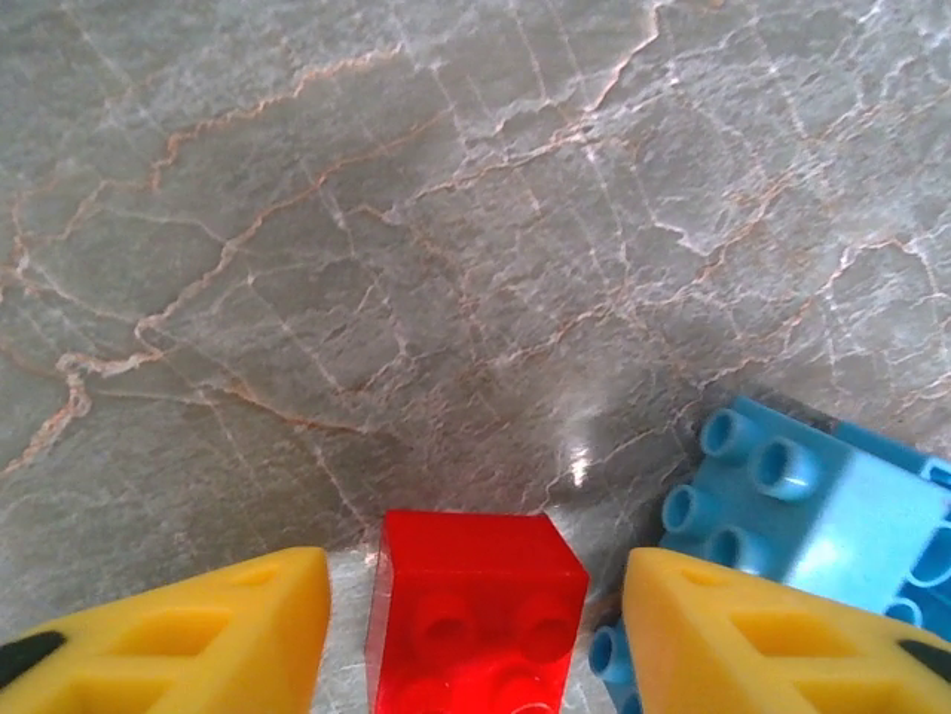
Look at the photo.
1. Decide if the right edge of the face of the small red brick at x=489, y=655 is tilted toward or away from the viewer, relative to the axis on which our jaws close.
Away from the viewer
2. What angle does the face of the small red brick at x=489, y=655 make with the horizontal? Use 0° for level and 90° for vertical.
3°
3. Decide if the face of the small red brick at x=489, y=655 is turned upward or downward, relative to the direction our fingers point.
Upward
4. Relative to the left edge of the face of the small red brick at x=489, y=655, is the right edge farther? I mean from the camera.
Yep
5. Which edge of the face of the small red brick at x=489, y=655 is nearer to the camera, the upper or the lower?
The upper edge
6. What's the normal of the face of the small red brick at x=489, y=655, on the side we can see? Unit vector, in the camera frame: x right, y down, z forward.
x=0.22, y=0.18, z=-0.96
